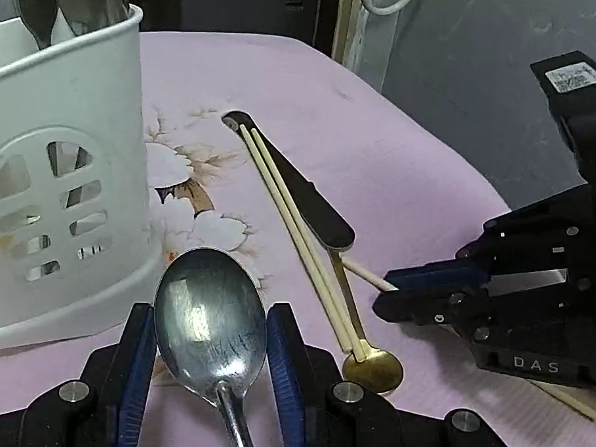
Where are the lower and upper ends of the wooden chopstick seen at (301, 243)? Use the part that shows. (356, 364) and (241, 125)
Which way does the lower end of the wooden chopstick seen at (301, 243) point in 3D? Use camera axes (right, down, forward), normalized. [0.35, 0.69, -0.64]
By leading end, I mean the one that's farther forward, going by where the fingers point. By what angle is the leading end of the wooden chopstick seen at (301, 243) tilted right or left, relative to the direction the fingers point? Left by 13°
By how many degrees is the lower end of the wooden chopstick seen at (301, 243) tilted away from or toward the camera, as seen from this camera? Toward the camera by 42°
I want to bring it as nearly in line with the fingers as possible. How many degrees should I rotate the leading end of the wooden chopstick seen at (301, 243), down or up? Turn it down by 28°
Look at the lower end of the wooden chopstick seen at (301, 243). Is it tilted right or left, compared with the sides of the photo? Right
